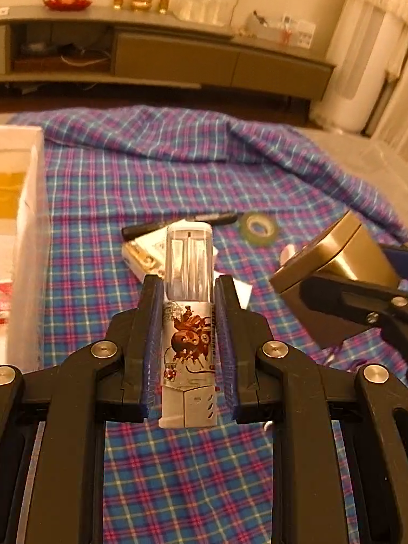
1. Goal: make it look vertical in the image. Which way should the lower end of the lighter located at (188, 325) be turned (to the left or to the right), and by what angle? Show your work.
Ends: lower (188, 428); upper (189, 221)
Result: 0°
